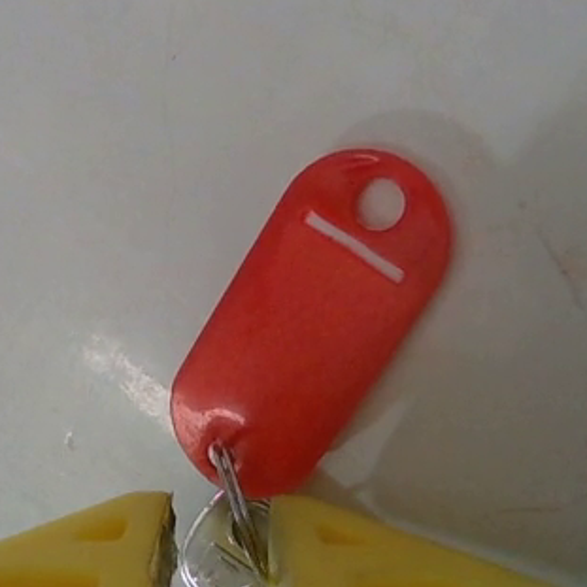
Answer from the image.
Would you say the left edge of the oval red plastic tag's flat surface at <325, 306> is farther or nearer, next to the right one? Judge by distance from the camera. Farther.
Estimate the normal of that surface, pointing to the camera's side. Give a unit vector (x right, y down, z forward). (-0.30, 0.02, -0.95)
